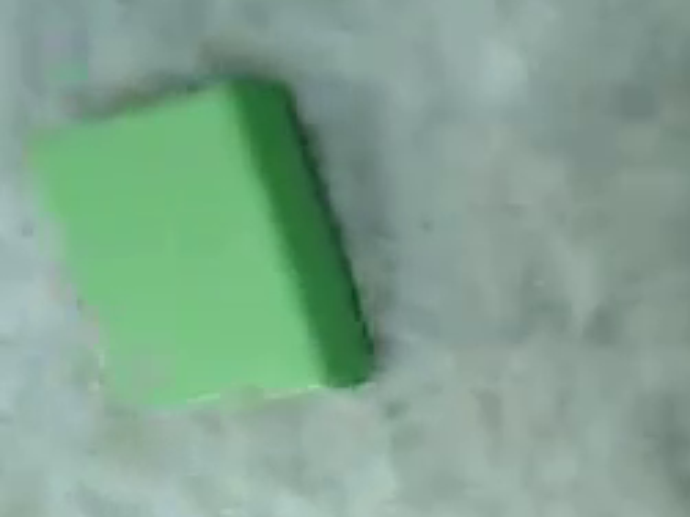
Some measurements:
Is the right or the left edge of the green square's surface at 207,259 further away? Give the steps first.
Normal (right, down, forward): x=-0.65, y=0.17, z=-0.74
Result: left
